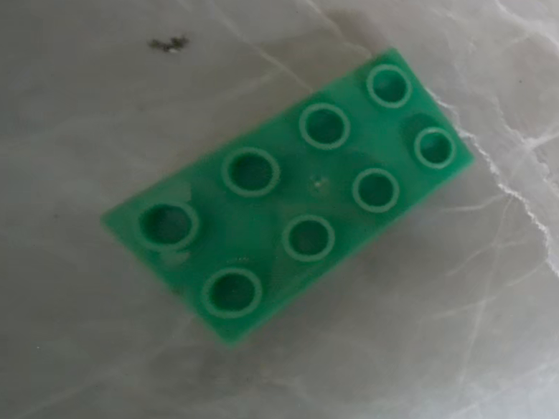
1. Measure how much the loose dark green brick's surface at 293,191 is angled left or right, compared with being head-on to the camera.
1° left
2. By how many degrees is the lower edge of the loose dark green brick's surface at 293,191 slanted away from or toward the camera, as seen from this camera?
4° toward
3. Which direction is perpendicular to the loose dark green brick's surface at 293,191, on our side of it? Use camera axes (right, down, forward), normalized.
(-0.03, -0.05, -1.00)
